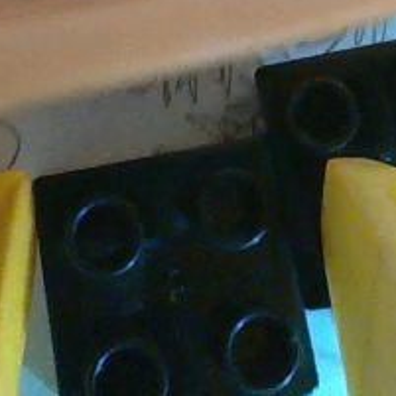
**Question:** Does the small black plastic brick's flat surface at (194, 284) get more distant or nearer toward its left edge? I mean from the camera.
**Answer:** Nearer

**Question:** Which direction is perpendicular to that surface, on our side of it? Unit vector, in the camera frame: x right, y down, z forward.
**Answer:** x=0.16, y=0.05, z=-0.99

